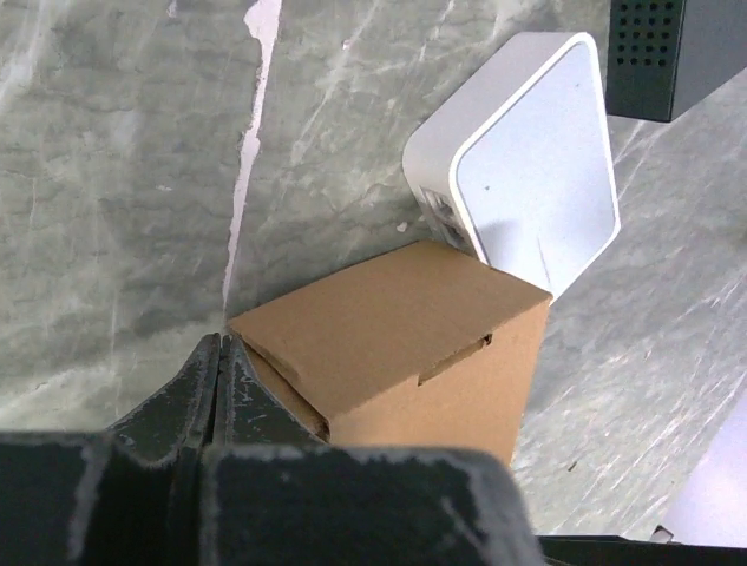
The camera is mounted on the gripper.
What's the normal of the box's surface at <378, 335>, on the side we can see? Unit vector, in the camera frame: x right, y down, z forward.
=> x=0.02, y=-0.84, z=-0.54
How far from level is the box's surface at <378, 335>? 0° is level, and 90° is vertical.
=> 88°.
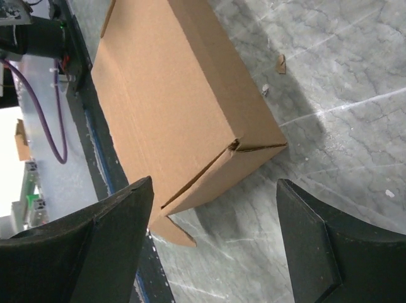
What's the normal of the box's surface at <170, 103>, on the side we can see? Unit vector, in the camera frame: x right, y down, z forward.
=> x=-0.77, y=0.08, z=-0.63
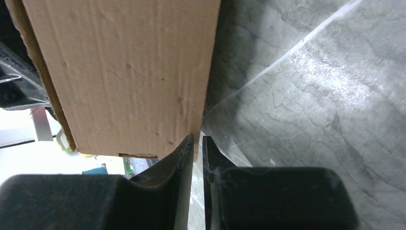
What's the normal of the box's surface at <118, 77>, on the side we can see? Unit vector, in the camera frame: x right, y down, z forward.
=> x=-0.07, y=0.60, z=-0.80
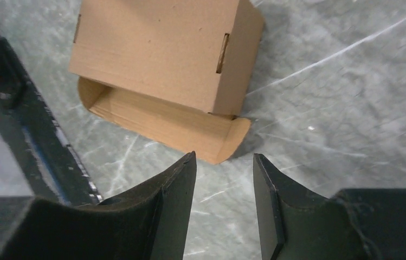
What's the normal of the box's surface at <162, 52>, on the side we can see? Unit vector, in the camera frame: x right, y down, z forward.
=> x=-0.52, y=0.01, z=-0.85
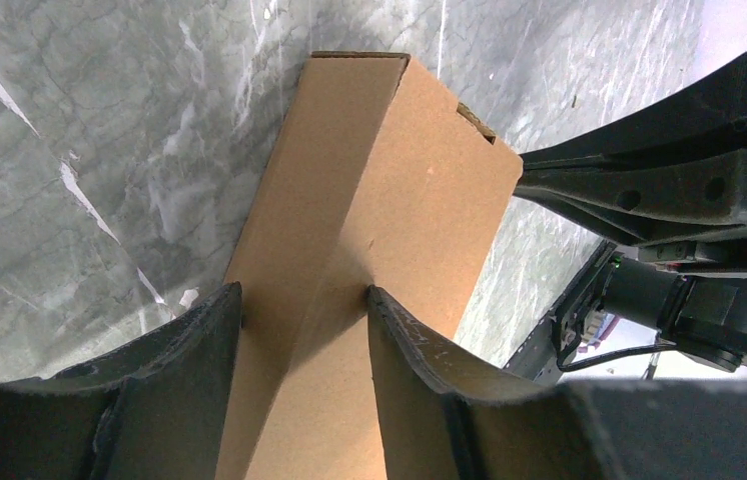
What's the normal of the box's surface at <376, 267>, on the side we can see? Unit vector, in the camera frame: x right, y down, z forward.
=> x=0.72, y=0.29, z=-0.63
